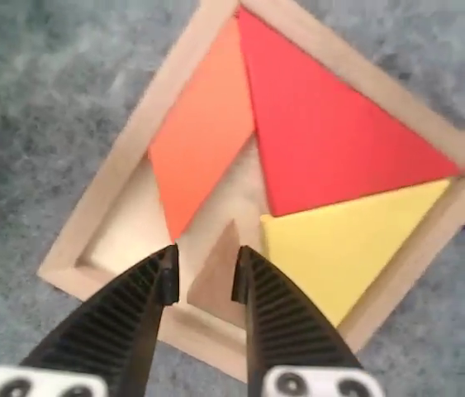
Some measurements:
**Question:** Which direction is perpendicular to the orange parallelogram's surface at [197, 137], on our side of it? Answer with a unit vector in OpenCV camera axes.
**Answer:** [0.06, 0.19, -0.98]

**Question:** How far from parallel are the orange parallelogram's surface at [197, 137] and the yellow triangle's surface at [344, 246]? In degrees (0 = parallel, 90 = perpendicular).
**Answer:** 5°.

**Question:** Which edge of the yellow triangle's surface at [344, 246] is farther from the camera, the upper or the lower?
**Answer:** The lower edge.

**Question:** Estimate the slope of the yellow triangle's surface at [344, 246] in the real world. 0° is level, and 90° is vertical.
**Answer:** 1°.

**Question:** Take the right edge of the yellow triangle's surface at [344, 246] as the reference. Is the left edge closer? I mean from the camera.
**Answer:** Yes.

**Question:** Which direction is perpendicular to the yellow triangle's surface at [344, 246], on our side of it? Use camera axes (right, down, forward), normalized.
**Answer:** [0.13, 0.24, -0.96]

